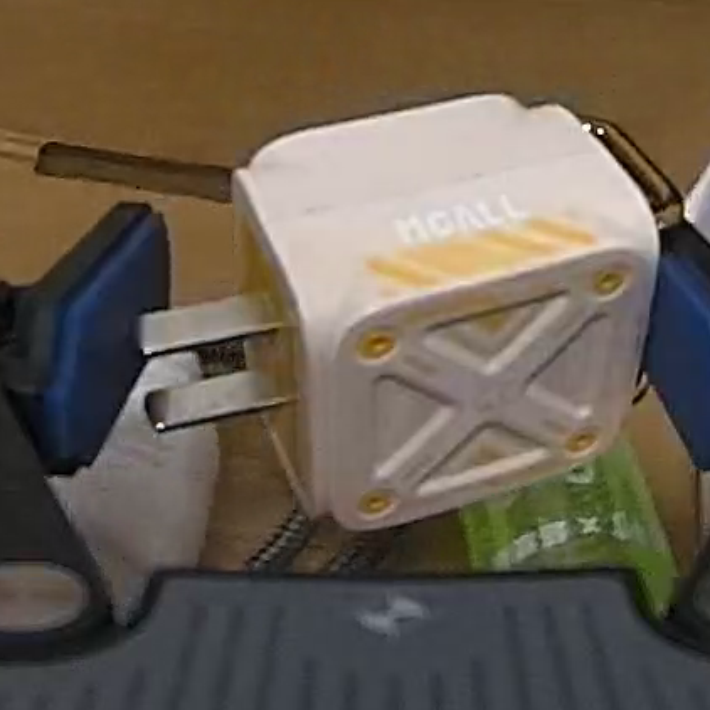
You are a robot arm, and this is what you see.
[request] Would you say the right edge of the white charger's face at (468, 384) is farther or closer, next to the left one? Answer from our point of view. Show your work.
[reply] Normal (right, down, forward): x=0.30, y=0.61, z=-0.74
Result: farther
